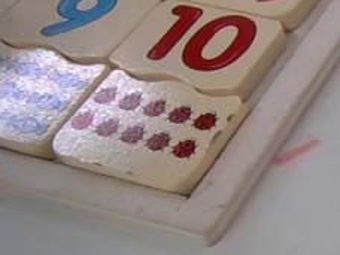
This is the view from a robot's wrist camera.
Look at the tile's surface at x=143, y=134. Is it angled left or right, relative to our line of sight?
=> left
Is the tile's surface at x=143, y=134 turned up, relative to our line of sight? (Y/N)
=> Y
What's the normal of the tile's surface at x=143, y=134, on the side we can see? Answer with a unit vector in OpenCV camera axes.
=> [-0.39, -0.70, -0.60]
